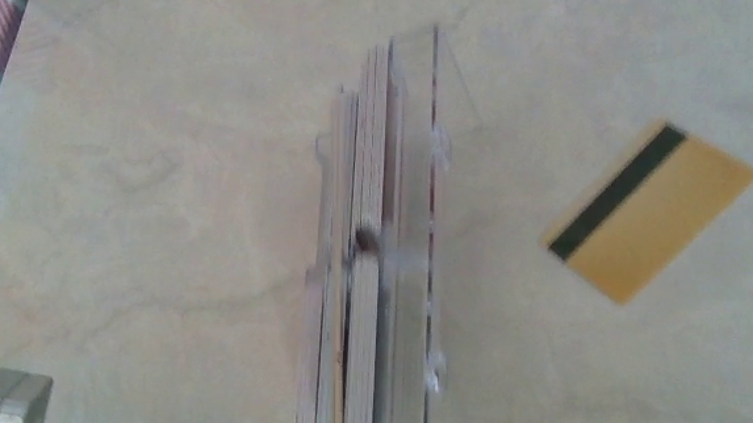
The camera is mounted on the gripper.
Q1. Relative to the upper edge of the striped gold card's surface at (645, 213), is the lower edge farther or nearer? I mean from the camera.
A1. Nearer

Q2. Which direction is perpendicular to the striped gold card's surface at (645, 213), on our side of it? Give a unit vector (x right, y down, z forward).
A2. [-0.38, -0.33, -0.86]

